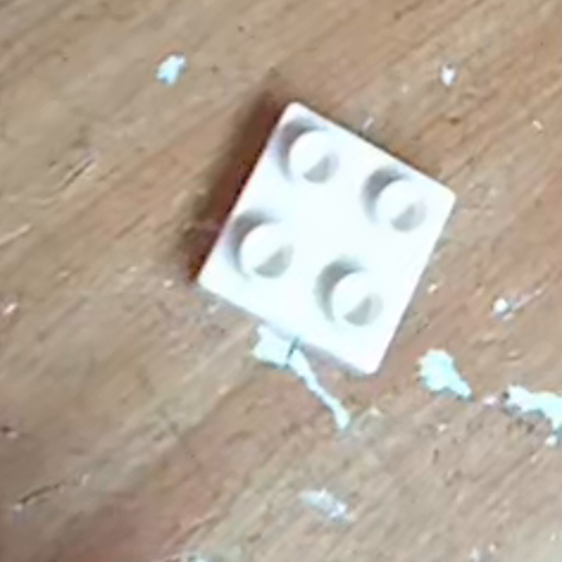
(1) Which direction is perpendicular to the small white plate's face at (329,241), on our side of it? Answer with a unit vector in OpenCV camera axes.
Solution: (0.14, -0.24, -0.96)
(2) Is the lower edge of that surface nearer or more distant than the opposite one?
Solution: Nearer.
